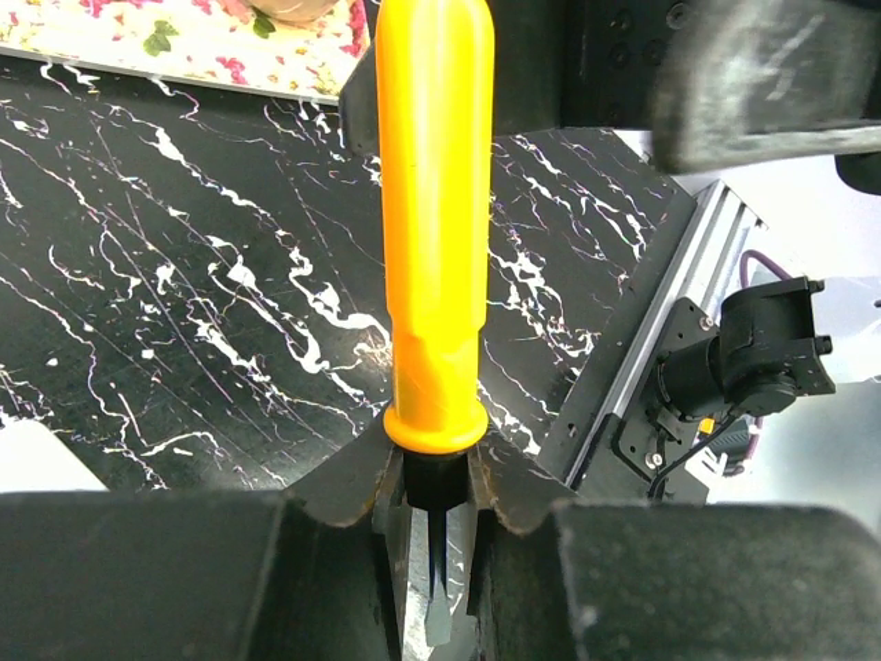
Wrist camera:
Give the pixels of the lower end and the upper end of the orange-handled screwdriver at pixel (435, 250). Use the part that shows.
(434, 473) and (437, 0)

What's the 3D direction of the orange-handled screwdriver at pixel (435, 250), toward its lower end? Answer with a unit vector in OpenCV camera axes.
(-0.01, 0.91, 0.41)

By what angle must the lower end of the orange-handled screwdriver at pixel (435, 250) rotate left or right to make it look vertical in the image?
0°.

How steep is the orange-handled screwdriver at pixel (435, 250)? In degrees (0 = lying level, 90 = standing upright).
41°.

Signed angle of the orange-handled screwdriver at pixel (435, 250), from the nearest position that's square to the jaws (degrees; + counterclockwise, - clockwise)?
0

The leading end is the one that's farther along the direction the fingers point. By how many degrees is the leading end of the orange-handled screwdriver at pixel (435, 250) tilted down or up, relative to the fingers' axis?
65° up.

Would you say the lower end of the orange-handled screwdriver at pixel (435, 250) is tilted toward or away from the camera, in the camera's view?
Away.

